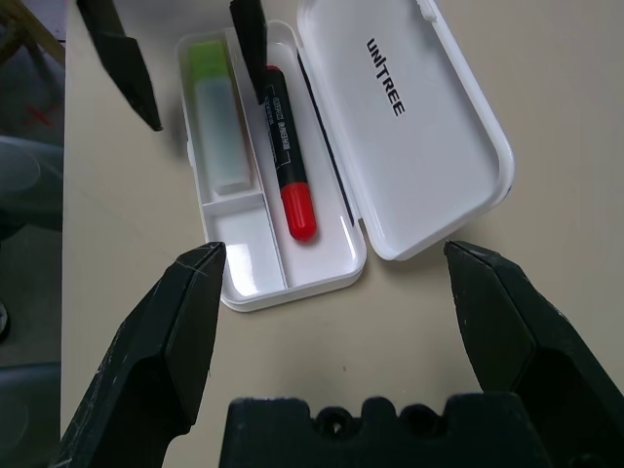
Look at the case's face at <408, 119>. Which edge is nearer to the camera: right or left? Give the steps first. Normal (right, down, forward): x=-0.84, y=0.02, z=-0.54
Result: The right edge.
